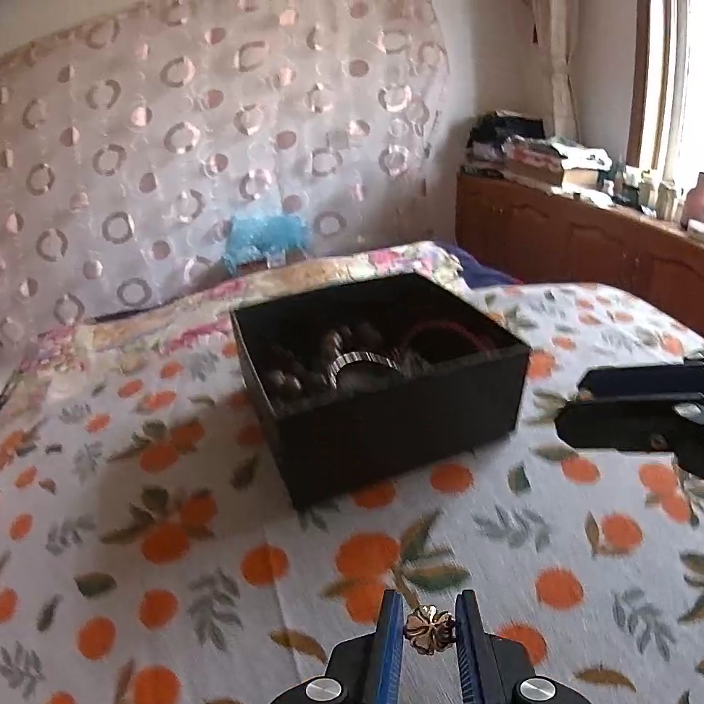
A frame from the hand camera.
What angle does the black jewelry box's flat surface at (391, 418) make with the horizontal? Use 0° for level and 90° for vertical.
90°.
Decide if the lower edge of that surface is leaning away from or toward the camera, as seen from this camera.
Away.
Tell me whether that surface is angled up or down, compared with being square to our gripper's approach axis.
Down.
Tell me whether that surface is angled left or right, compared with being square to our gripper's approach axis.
Right.
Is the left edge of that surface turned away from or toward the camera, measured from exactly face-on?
Toward.
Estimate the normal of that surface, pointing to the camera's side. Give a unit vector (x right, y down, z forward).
[0.36, 0.43, -0.83]
